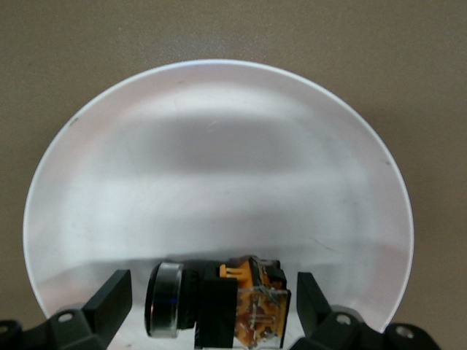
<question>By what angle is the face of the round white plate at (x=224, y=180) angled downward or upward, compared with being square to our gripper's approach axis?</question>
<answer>Downward by 9 degrees</answer>
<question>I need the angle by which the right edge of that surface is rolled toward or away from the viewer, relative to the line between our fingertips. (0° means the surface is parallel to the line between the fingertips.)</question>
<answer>0 degrees</answer>
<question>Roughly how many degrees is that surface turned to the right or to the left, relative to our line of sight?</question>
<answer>To the left by 2 degrees</answer>
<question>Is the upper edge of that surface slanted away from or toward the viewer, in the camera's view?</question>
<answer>Toward the viewer</answer>
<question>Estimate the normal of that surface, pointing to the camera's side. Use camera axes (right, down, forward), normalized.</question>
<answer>[0.00, 0.26, -0.97]</answer>
